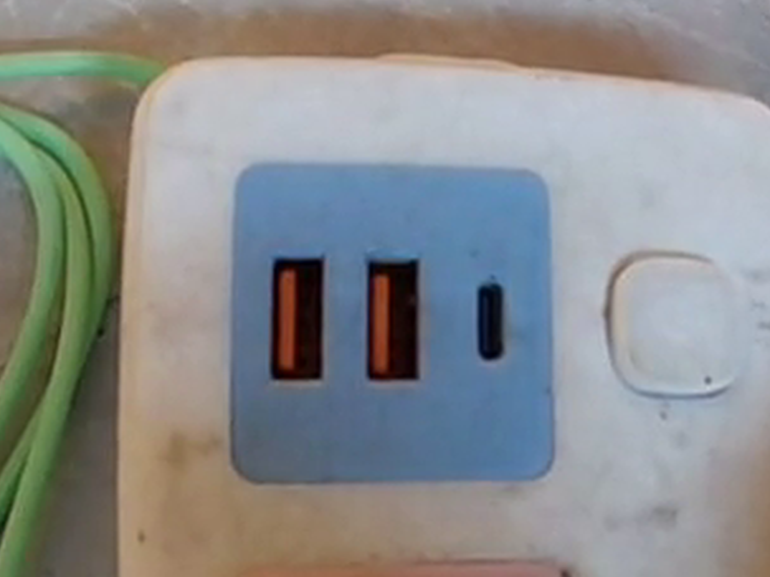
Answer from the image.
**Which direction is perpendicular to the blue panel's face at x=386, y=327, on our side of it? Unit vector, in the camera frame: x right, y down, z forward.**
[0.10, -0.23, -0.97]

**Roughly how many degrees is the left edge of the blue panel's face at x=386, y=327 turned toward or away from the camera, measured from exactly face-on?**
6° toward the camera

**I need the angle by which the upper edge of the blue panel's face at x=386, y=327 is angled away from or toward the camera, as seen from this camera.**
11° away from the camera

